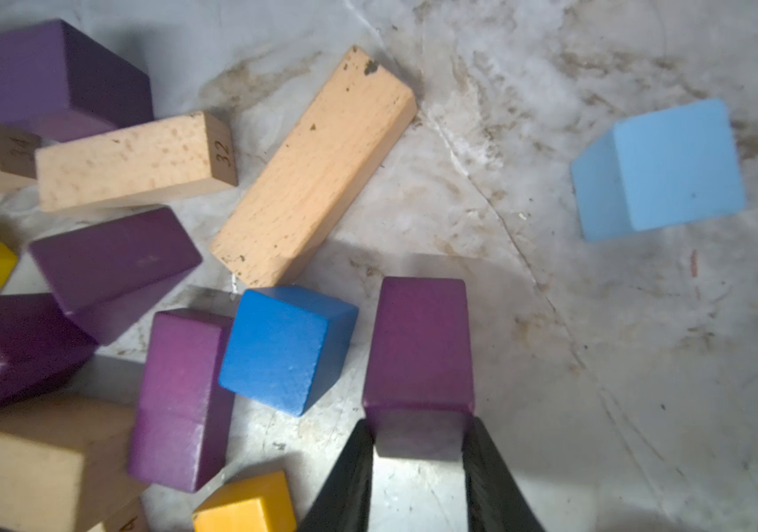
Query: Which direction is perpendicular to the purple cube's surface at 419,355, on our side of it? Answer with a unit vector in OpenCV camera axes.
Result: x=-0.06, y=-0.69, z=-0.72
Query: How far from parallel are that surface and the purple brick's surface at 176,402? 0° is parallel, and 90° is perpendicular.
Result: 43°
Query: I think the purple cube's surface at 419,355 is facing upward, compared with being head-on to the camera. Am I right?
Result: yes
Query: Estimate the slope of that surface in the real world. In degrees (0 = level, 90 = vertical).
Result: 43°
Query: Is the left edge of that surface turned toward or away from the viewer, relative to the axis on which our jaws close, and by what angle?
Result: toward by 2°
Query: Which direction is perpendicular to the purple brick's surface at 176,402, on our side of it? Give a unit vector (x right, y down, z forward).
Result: x=-0.22, y=-0.02, z=-0.97
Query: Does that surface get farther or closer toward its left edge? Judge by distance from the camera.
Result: farther
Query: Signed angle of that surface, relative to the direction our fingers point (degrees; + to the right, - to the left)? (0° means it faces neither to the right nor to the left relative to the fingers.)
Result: -6
